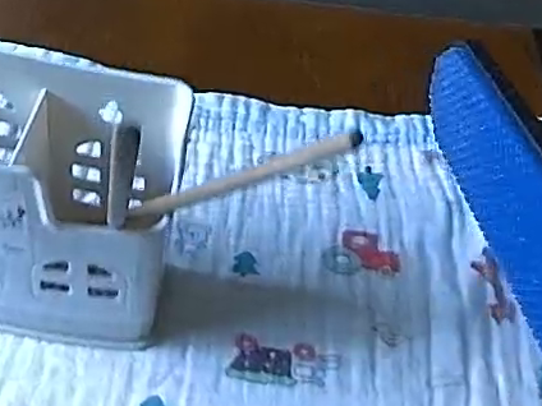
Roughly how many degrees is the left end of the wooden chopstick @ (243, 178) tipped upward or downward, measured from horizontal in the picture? Downward by 19 degrees
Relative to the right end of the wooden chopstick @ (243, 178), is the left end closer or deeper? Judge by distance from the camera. Deeper
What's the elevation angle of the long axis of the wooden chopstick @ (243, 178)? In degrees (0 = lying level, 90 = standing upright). 53 degrees
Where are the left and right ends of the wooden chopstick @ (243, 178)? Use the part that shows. (123, 217) and (361, 134)
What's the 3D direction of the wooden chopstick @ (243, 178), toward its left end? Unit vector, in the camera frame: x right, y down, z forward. [-0.62, 0.19, 0.76]
